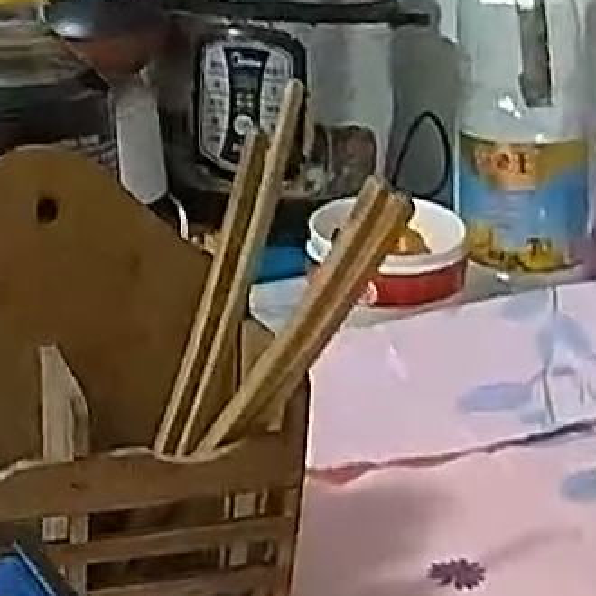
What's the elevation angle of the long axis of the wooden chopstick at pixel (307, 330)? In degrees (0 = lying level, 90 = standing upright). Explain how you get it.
Ends: lower (208, 463); upper (397, 192)
Axis, upper to lower (right, down, forward): x=-0.53, y=0.72, z=0.45
Up: x=0.02, y=-0.95, z=-0.30
Result: 56°
